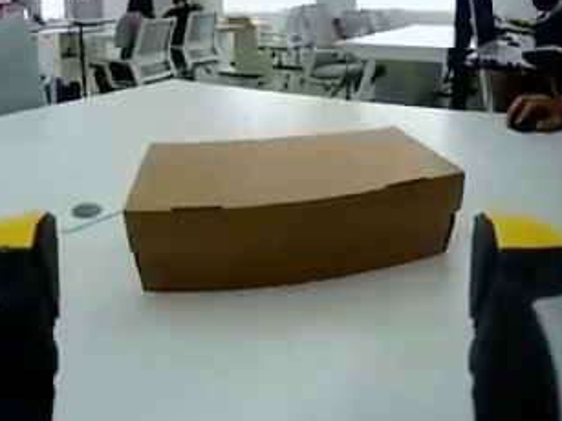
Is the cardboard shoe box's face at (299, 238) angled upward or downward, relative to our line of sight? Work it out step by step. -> Normal (right, down, forward): x=0.16, y=0.55, z=-0.82
Result: down
